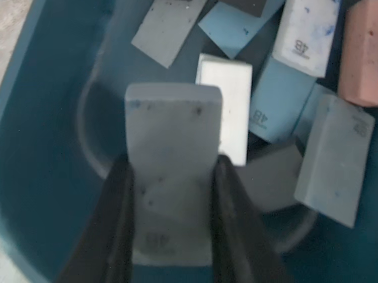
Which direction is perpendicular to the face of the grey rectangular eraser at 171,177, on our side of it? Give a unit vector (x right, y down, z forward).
x=0.06, y=0.48, z=-0.88
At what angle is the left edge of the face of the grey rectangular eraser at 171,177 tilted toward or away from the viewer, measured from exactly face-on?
Toward the viewer by 1 degree
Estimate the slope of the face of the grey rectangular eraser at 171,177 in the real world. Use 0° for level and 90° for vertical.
13 degrees
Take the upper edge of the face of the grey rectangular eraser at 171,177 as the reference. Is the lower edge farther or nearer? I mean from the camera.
Farther
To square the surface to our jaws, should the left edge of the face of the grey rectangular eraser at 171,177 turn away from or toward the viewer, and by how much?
Turn it away from the viewer by 2 degrees
